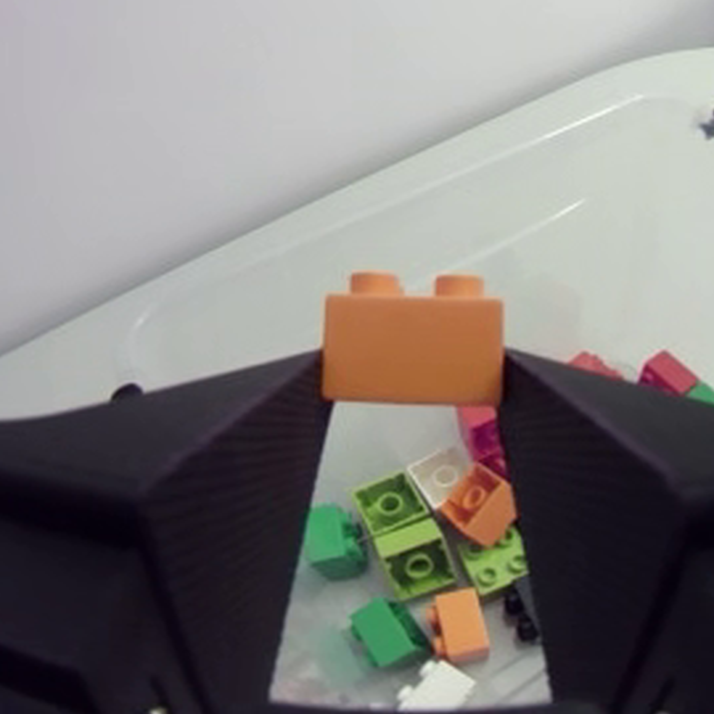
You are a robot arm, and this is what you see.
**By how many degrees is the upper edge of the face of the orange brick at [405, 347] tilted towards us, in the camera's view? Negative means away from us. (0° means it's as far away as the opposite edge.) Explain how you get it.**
Normal (right, down, forward): [-0.08, 0.03, -1.00]
Result: 1

